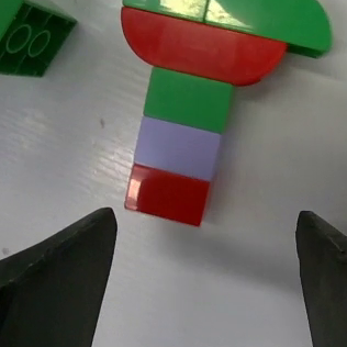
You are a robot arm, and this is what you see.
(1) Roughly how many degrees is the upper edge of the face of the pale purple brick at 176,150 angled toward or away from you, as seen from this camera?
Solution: 6° toward.
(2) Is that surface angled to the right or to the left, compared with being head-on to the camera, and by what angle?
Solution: 11° left.
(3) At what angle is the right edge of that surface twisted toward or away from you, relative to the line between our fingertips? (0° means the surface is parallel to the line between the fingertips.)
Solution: 5° toward.
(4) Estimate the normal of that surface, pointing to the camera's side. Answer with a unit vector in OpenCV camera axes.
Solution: x=-0.19, y=0.16, z=-0.97
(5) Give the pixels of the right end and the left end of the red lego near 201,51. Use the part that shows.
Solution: 282,68 and 117,33
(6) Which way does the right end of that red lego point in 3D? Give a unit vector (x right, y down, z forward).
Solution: x=0.97, y=0.21, z=-0.12
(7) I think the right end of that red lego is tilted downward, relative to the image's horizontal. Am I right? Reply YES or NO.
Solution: YES
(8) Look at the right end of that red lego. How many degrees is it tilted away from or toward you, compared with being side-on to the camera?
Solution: 7° toward.
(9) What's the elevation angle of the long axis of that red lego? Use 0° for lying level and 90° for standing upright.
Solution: 2°.
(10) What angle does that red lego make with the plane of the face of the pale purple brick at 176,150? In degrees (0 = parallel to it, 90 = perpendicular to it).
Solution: 2°.
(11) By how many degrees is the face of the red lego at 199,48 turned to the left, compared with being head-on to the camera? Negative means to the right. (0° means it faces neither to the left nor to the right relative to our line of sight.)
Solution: 6
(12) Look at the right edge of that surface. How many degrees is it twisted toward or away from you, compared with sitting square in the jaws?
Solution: 3° toward.
